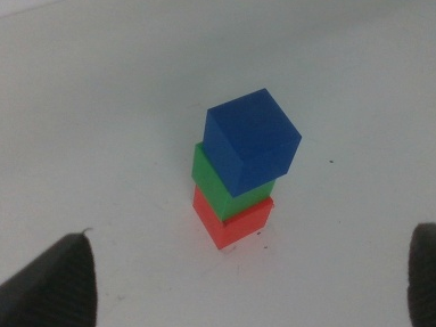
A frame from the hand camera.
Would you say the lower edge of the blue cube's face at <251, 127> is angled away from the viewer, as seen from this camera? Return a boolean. False
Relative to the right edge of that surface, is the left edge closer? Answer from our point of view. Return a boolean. True
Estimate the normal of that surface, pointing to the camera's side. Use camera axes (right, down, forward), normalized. x=0.09, y=-0.49, z=-0.87
